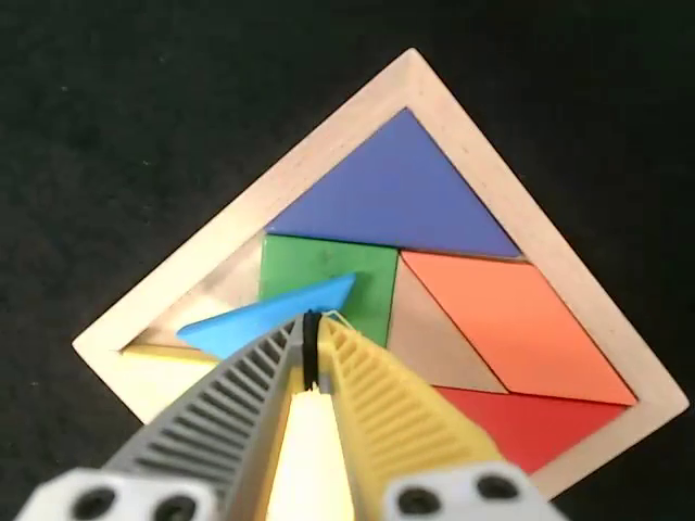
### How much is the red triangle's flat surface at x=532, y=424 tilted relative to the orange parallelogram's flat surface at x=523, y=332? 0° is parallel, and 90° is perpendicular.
1 degree

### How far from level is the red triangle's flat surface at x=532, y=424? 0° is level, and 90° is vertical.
2 degrees

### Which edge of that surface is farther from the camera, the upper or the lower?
lower

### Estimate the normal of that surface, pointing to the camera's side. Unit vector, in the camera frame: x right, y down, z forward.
(-0.04, 0.22, -0.98)

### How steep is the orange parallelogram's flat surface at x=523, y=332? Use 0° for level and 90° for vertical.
1 degree

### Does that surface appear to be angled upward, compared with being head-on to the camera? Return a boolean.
false

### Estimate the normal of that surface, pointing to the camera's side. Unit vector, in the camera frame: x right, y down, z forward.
(-0.03, 0.24, -0.97)

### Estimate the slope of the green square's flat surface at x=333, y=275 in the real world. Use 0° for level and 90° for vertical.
1 degree

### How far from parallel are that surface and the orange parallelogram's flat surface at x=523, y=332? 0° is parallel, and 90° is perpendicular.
2 degrees

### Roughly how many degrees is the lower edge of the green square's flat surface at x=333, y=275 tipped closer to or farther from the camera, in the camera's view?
farther by 15 degrees

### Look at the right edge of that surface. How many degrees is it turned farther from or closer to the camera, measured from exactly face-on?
closer by 2 degrees

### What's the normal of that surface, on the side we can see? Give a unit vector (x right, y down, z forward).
(-0.01, 0.23, -0.97)

